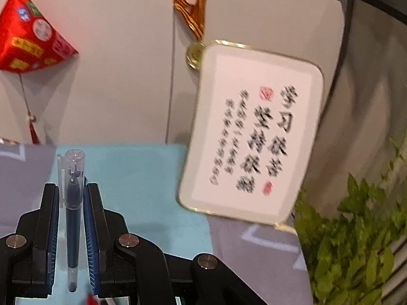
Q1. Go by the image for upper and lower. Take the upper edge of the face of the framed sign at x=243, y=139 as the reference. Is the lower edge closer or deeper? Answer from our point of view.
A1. Deeper.

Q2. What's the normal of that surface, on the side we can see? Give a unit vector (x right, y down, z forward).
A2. [0.01, 0.27, -0.96]

